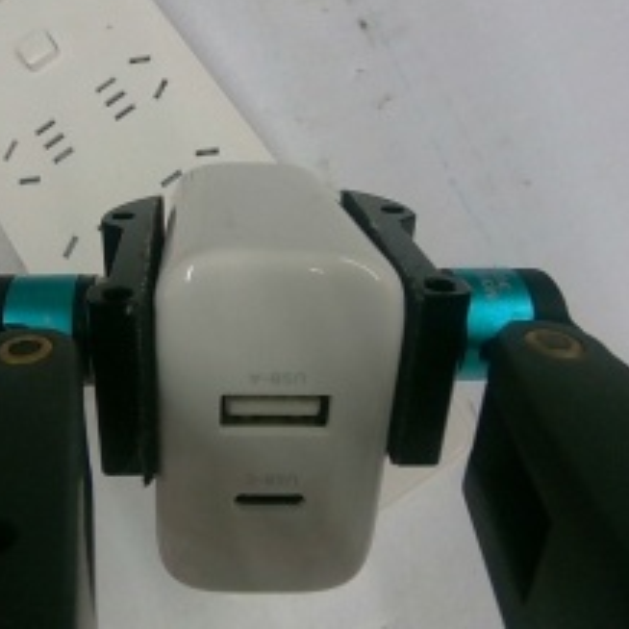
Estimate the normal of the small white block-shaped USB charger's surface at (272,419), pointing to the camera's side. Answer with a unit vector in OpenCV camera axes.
(0.15, 0.38, -0.91)
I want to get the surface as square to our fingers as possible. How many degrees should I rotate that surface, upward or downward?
Turn it upward by 2°
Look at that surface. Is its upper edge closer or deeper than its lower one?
Closer
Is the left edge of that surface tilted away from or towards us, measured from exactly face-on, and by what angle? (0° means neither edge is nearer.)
Towards us by 6°
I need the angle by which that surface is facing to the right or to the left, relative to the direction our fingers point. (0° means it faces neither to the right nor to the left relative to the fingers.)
To the left by 1°
